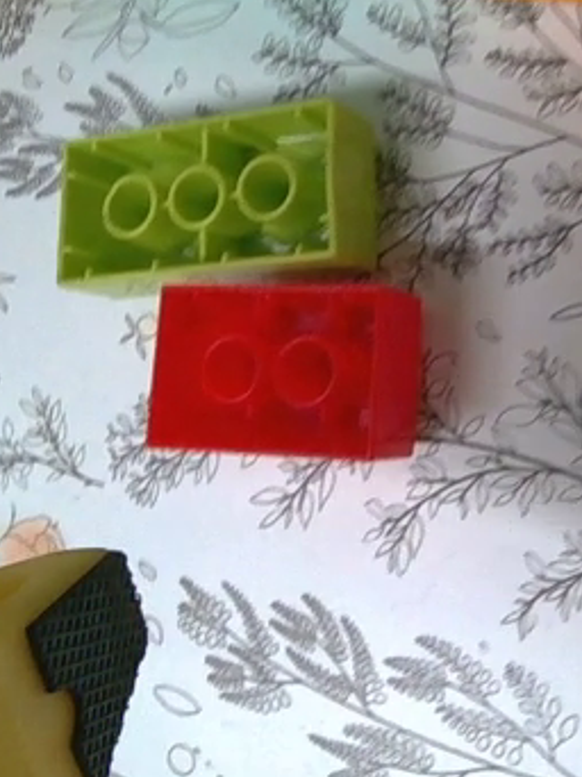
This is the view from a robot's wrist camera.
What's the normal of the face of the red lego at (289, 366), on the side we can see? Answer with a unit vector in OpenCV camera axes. [-0.46, -0.07, -0.89]
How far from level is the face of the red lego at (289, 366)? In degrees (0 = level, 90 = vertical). 3 degrees
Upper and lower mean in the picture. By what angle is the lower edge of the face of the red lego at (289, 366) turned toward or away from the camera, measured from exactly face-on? 6 degrees toward the camera
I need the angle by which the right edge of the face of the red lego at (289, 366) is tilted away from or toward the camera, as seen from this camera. 27 degrees toward the camera
